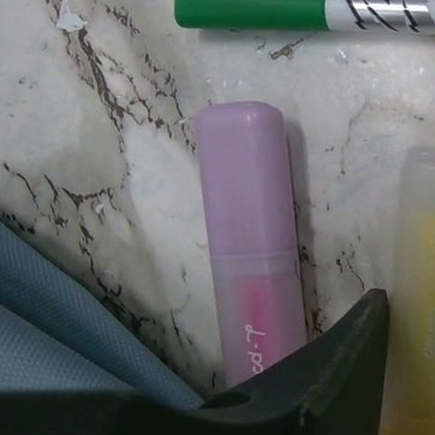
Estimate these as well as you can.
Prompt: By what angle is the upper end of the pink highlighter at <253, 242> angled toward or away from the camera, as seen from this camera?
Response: toward the camera by 5°

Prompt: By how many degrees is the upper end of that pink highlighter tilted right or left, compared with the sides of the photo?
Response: left by 6°

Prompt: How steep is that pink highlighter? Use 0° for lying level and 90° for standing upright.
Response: 2°

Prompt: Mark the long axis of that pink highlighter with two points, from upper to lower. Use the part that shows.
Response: <238, 102> and <268, 379>

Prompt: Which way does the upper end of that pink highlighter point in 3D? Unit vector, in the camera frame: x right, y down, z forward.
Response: [-0.10, -0.99, -0.04]

